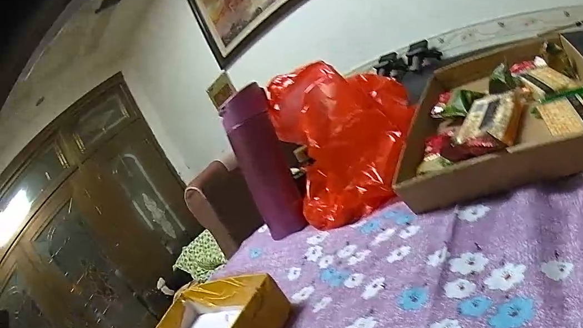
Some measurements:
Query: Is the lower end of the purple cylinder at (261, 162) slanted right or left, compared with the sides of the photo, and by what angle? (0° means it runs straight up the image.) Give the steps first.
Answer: Ends: lower (291, 234); upper (236, 89)
Result: Right by 21°
